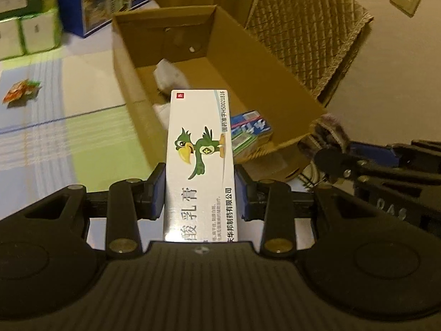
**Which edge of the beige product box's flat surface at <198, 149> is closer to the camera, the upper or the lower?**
Lower

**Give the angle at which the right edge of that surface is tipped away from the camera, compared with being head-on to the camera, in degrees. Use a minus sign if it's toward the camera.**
0

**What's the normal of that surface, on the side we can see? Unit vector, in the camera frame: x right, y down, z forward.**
[0.07, -0.40, -0.91]

